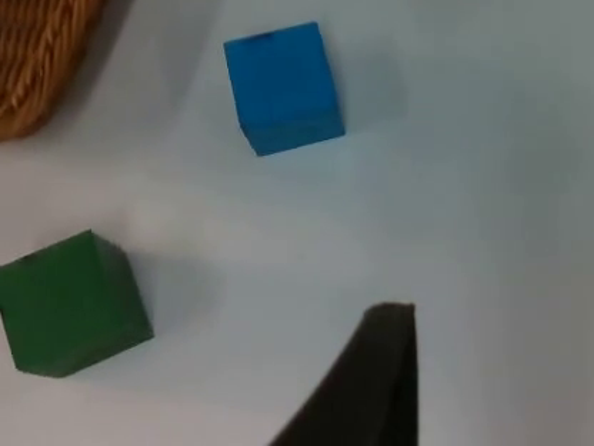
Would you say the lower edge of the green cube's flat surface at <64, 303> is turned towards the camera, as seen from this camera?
yes
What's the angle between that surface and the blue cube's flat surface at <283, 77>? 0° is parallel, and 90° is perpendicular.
1°
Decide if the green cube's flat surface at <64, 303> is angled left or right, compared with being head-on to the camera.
left
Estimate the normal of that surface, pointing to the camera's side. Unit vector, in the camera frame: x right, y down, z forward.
x=-0.13, y=-0.24, z=-0.96
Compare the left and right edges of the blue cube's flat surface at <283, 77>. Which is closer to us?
the right edge
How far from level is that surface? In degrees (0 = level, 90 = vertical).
1°
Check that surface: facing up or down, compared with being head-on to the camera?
up
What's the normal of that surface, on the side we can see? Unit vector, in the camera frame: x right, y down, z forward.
x=-0.16, y=-0.24, z=-0.96
